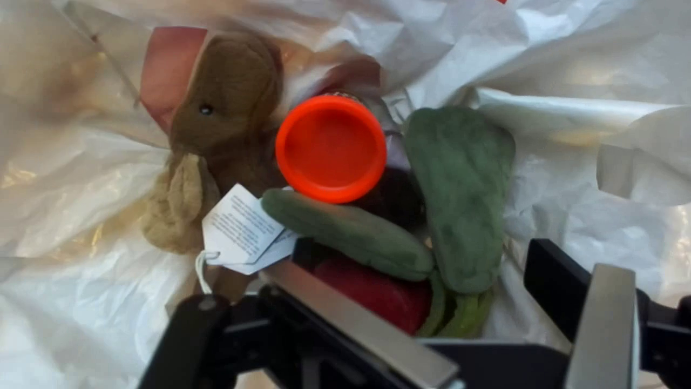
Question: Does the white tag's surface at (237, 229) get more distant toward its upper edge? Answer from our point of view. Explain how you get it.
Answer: Normal (right, down, forward): (-0.01, 0.08, -1.00)
Result: no

